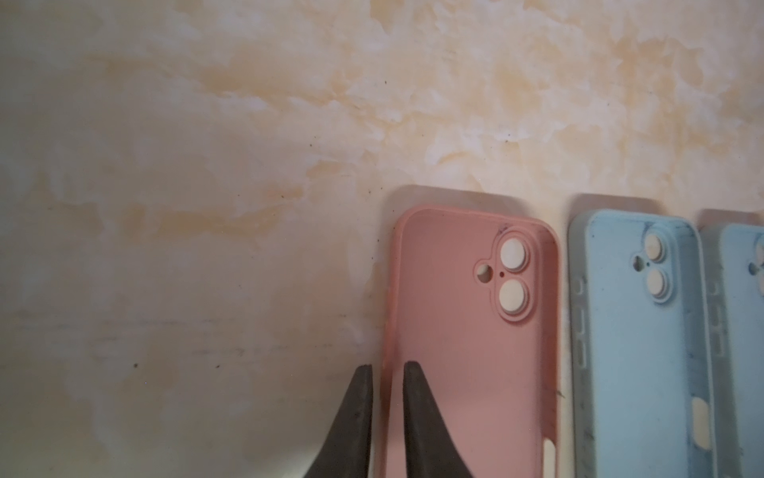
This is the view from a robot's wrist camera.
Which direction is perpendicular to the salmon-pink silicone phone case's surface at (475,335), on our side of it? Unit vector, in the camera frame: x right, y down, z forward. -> x=0.25, y=-0.13, z=-0.96
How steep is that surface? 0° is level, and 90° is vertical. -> 3°
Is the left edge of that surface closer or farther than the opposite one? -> closer
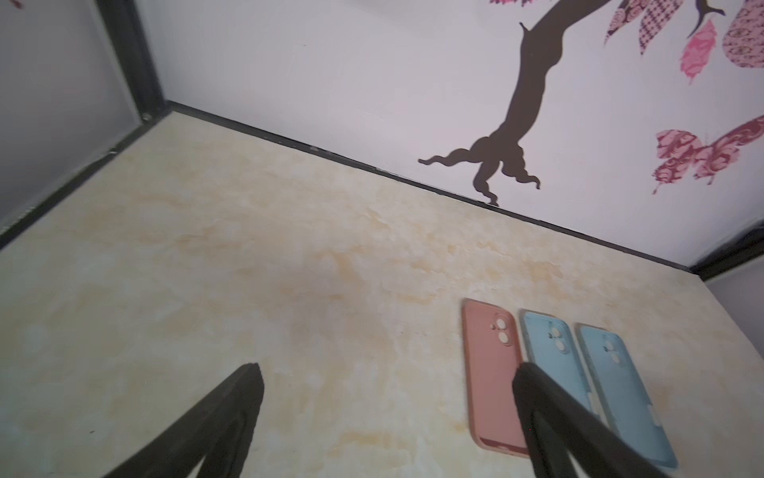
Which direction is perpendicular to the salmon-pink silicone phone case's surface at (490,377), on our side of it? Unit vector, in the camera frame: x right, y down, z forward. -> x=0.28, y=-0.60, z=-0.75
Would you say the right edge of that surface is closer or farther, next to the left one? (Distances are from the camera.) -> farther
